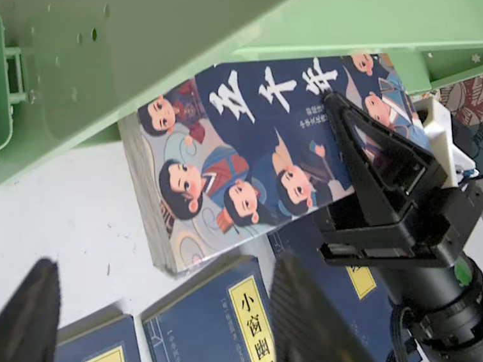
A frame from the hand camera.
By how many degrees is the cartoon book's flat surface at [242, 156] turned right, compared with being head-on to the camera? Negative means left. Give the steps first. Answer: Normal (right, down, forward): [0.57, -0.17, -0.80]
Result: 36
